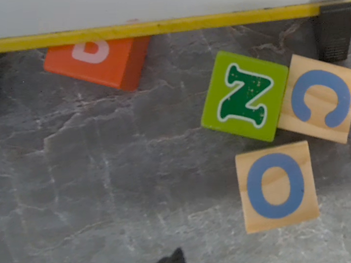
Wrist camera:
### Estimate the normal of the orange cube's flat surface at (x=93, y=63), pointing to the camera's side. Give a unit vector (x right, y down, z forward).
[-0.28, 0.04, -0.96]

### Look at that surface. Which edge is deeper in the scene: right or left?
the left edge

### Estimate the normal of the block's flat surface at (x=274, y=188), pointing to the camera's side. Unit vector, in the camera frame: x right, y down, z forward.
[-0.28, 0.03, -0.96]

